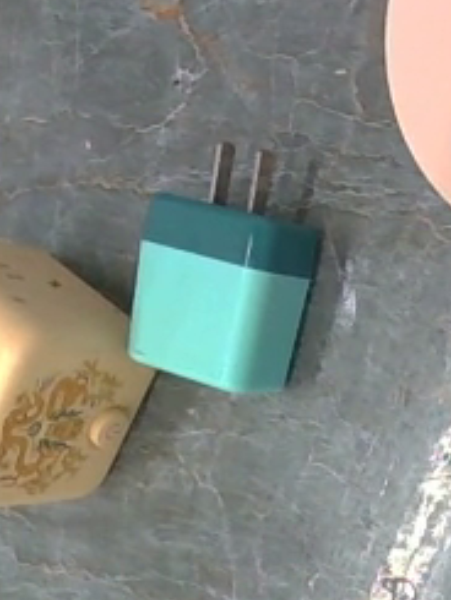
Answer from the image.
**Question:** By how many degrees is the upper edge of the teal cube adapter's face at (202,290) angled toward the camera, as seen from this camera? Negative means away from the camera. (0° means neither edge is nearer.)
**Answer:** -5

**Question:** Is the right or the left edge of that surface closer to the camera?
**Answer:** Right

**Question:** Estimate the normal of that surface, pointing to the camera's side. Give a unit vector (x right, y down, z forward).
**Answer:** x=-0.57, y=-0.06, z=-0.82

